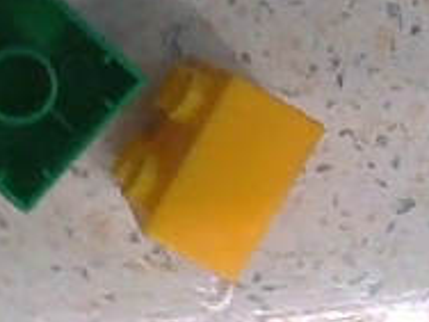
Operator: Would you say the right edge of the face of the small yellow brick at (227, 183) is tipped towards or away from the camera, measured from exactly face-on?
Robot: Away from the camera.
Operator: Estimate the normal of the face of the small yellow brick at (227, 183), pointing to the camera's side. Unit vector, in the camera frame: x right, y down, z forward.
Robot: x=0.21, y=0.16, z=-0.97
